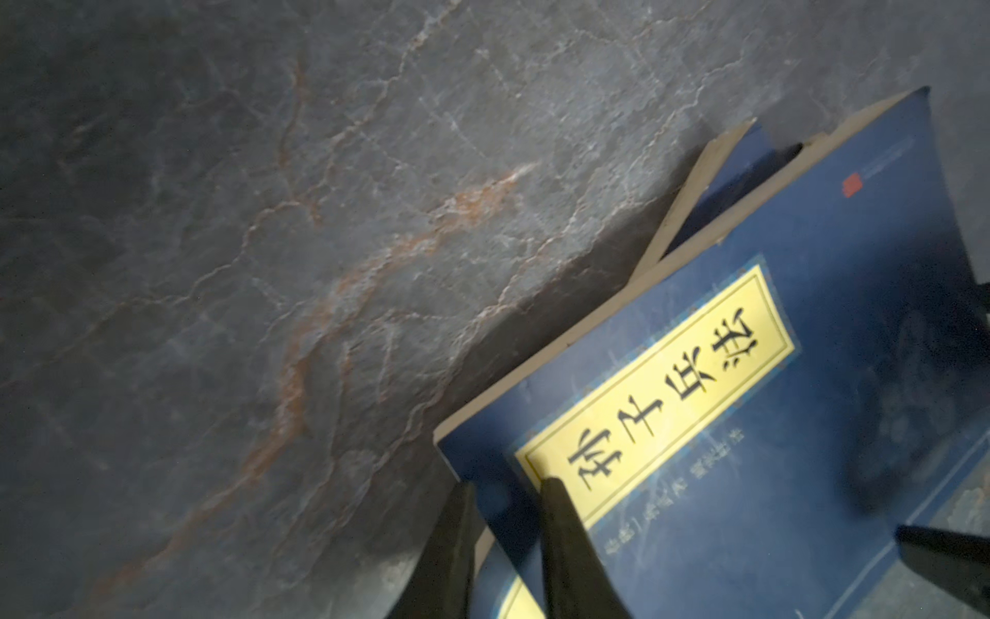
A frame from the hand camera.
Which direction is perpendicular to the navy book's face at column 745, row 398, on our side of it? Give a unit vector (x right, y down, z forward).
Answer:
(0.18, 0.03, -0.98)
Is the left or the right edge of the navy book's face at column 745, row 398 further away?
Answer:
right
